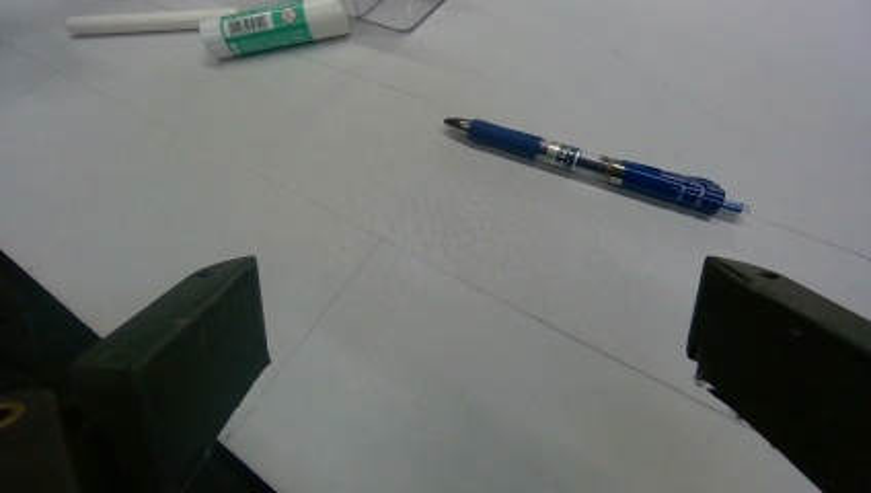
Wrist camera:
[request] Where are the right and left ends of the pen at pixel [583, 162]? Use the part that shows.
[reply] [744, 209] and [444, 122]
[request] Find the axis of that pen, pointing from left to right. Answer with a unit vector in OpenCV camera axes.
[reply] [0.89, 0.34, -0.31]
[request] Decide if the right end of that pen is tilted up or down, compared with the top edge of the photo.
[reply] Down.
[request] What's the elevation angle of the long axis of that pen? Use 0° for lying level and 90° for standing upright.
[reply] 0 deg.
